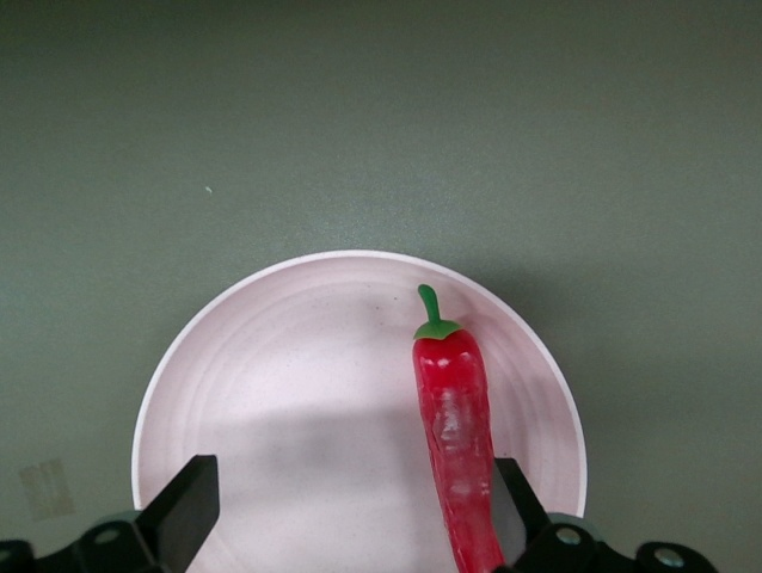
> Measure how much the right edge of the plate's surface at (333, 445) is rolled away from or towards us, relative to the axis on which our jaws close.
1° towards
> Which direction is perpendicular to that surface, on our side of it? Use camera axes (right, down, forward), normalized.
[-0.03, 0.04, -1.00]
